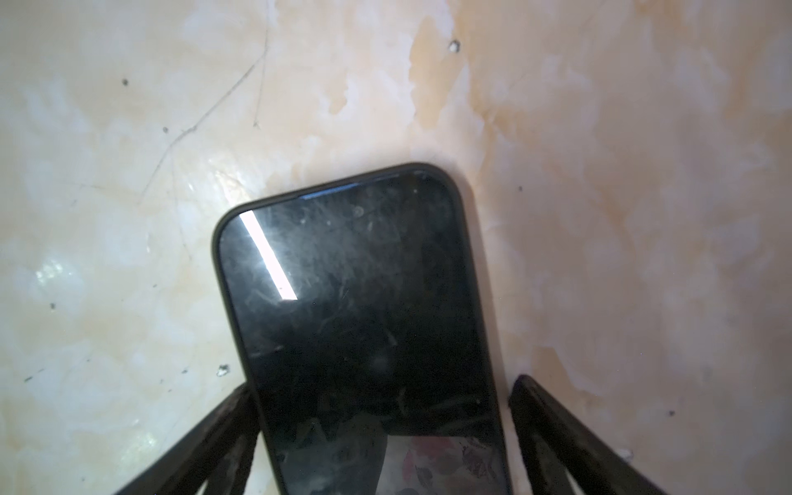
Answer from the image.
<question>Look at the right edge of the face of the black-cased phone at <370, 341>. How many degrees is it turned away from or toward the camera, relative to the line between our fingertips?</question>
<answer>0°</answer>
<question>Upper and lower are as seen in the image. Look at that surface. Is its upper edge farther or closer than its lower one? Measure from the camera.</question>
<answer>closer</answer>
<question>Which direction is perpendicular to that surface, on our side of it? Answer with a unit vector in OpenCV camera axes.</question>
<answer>[0.06, 0.17, -0.98]</answer>
